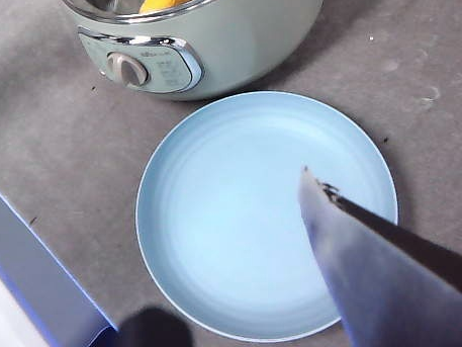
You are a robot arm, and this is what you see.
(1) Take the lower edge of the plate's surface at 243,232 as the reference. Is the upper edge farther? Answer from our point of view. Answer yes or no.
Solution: Yes
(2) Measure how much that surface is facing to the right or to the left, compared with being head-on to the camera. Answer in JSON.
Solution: {"direction": "left", "degrees": 10}
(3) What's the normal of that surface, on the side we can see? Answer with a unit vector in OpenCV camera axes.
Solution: [-0.20, -0.40, -0.89]
